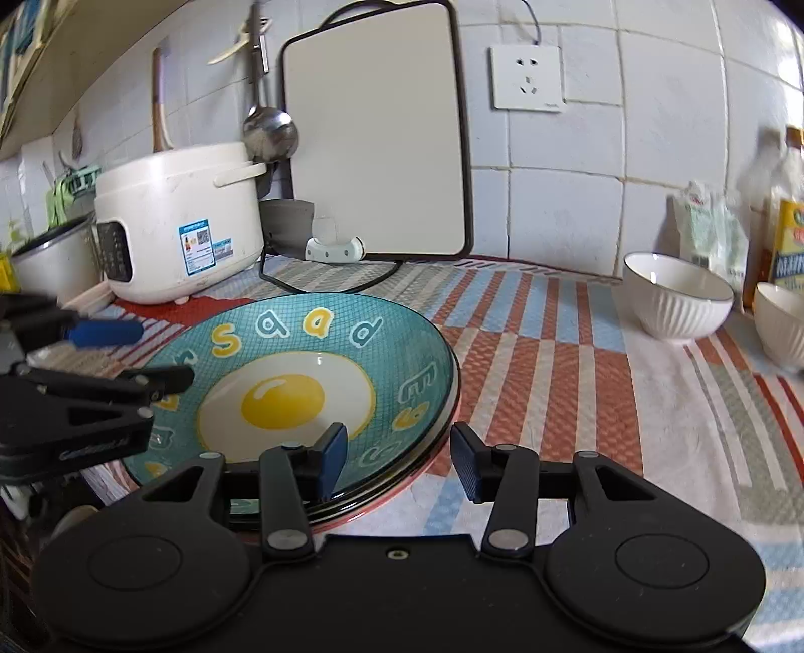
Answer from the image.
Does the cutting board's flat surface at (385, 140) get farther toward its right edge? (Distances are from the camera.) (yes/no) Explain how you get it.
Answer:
Normal (right, down, forward): (-0.40, 0.35, -0.84)
Result: no
